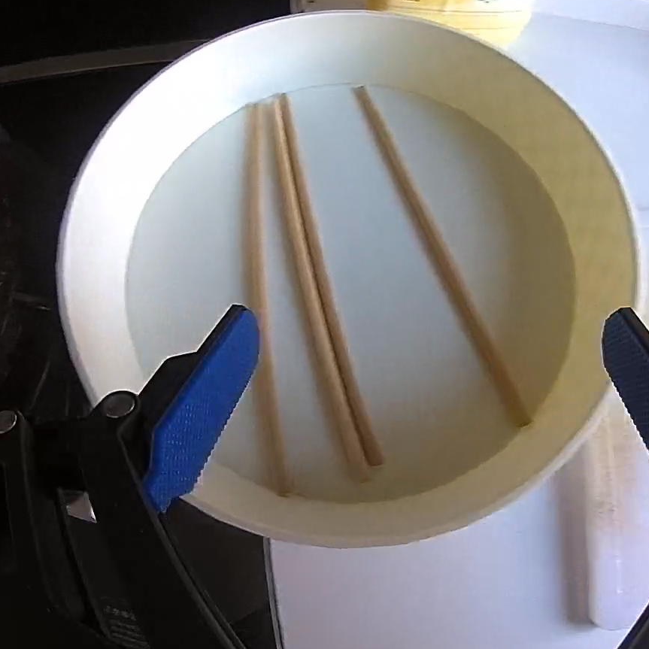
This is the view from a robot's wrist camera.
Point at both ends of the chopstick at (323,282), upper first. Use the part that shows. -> (284,94) and (377,466)
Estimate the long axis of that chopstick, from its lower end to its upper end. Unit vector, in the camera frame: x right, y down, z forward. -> [-0.23, -0.93, 0.28]
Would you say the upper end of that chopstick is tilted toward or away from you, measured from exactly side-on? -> away
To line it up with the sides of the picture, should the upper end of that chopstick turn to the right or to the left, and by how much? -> turn it right by 14°
